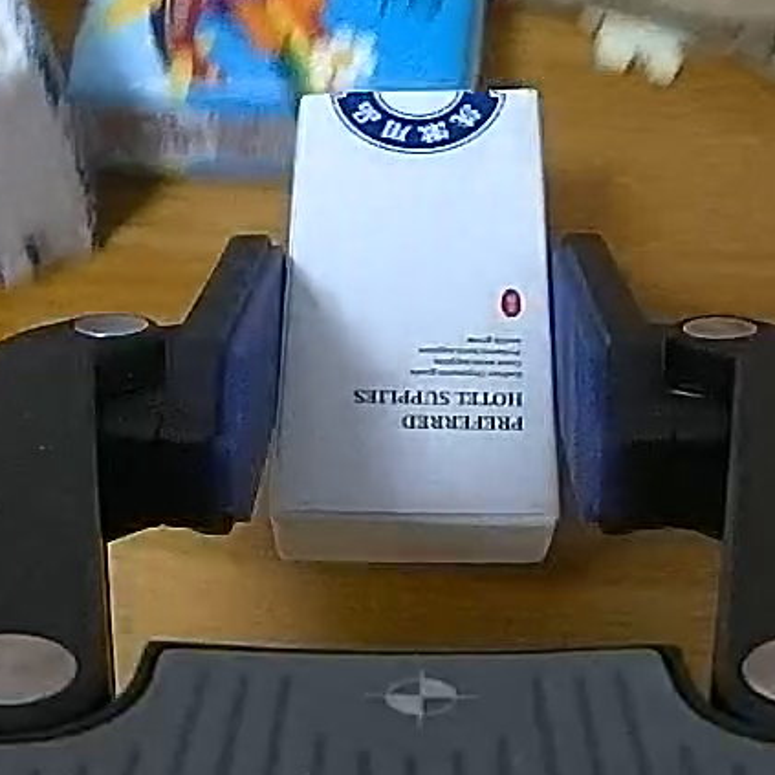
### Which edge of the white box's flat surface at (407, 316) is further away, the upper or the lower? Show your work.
Normal (right, down, forward): x=-0.06, y=-0.43, z=-0.90
Result: upper

